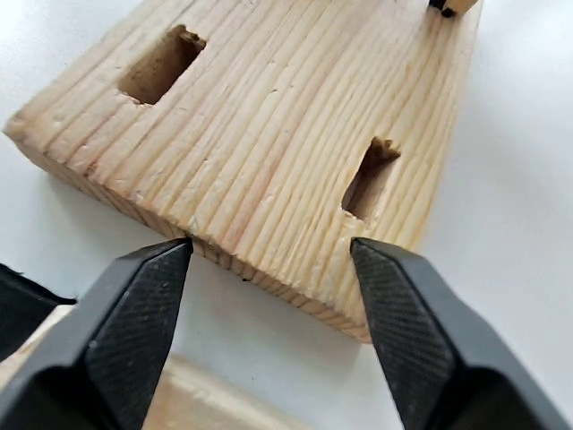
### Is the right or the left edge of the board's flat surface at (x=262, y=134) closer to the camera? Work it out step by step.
Normal (right, down, forward): (0.25, -0.33, -0.91)
Result: Left

